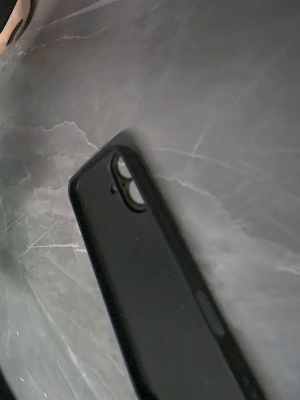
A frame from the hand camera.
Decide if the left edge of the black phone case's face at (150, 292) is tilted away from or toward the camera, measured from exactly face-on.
Away.
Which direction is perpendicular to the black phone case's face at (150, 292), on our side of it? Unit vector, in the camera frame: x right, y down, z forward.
x=-0.68, y=0.11, z=-0.72
